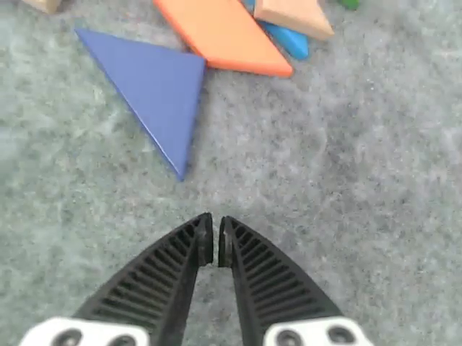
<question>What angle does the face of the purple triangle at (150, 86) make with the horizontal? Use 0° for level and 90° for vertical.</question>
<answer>3 deg</answer>
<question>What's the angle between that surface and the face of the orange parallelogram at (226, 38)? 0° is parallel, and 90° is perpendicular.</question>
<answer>3 deg</answer>
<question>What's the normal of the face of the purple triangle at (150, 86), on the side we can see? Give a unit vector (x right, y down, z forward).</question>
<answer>[0.17, -0.03, -0.99]</answer>
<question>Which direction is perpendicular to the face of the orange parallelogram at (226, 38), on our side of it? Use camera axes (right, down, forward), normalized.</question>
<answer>[0.12, -0.02, -0.99]</answer>
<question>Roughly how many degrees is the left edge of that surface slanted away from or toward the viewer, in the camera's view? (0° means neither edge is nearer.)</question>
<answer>7 deg toward</answer>
